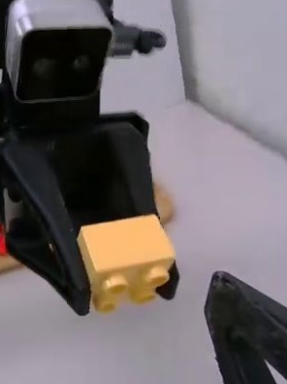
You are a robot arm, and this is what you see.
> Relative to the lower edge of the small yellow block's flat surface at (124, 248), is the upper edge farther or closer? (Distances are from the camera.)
farther
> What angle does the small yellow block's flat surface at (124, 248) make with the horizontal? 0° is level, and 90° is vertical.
31 degrees
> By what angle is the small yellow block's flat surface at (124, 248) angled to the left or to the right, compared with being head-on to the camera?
right by 16 degrees
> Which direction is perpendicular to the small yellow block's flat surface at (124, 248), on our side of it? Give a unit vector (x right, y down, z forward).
[0.27, -0.58, -0.77]
